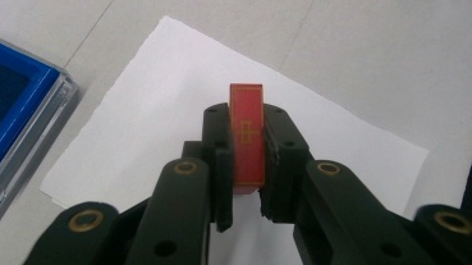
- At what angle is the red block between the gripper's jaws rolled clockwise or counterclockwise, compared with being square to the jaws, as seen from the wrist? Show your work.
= Ends: upper 244,82; lower 252,186
Axis, lower to upper (right, down, forward): x=-0.08, y=-0.99, z=0.06
Fingers: x=-0.05, y=-0.23, z=0.97
Result: Counterclockwise by 5°.
